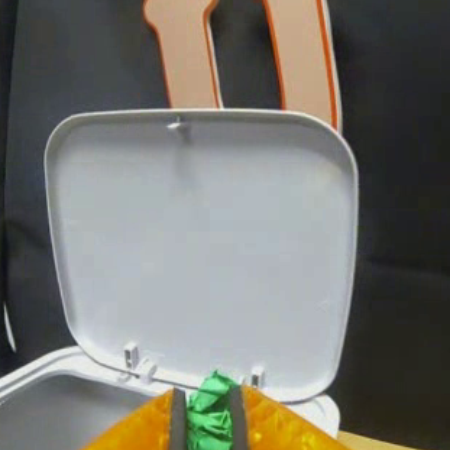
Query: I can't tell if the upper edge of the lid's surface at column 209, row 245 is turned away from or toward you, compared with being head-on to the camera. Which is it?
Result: Toward.
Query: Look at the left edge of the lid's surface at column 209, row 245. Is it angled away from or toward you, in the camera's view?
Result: Away.
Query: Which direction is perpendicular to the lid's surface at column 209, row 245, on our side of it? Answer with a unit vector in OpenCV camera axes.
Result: [-0.28, 0.27, -0.92]
